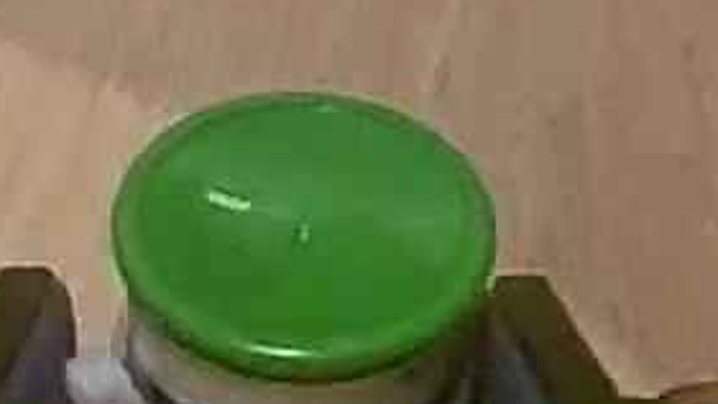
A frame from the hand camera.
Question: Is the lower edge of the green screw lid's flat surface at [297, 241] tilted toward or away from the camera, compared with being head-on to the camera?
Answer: toward the camera

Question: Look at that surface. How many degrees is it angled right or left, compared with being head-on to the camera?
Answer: left by 2°

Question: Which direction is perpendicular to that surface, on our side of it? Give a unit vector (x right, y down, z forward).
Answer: x=0.00, y=-0.68, z=-0.74

